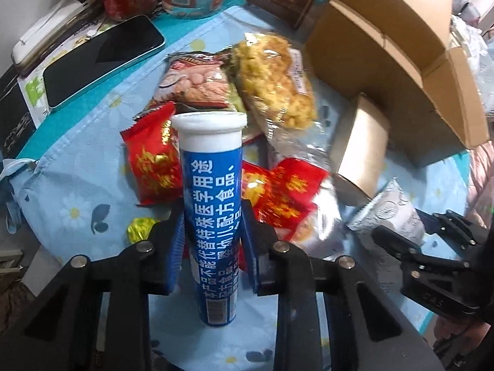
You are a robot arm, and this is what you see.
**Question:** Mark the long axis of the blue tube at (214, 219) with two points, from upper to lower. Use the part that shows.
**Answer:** (209, 111) and (219, 326)

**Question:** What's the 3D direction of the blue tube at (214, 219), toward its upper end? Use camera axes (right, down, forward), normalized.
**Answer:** x=0.01, y=-0.91, z=-0.42

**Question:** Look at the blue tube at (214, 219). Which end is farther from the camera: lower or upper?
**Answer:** lower

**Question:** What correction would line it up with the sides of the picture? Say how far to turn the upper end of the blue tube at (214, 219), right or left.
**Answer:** turn it 3° right

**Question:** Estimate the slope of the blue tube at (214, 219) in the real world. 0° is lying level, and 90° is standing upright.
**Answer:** 32°

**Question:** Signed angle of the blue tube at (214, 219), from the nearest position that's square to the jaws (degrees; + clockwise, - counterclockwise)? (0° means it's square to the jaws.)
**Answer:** -3

